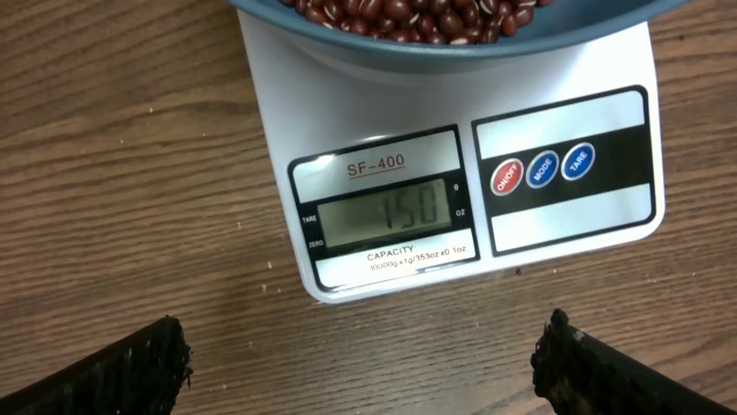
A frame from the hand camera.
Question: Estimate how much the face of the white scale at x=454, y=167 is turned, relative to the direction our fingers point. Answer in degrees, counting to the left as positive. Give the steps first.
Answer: Normal (right, down, forward): (0.01, 0.16, -0.99)
Fingers: (0.01, -0.44, 0.90)
Result: -1

